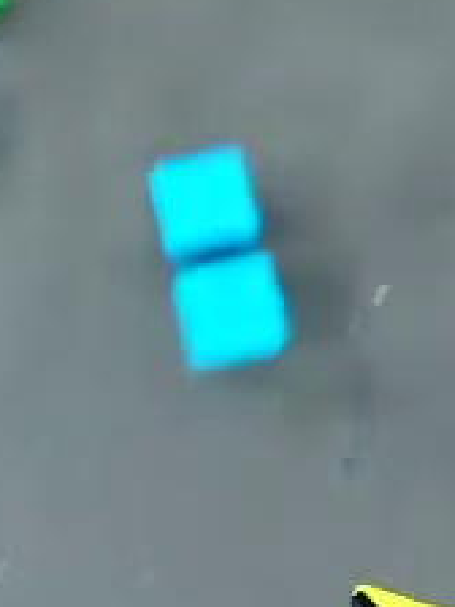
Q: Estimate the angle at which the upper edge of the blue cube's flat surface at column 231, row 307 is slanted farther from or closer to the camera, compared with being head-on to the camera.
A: farther by 11 degrees
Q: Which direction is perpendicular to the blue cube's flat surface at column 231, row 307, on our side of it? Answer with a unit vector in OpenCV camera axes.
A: x=-0.01, y=-0.20, z=-0.98
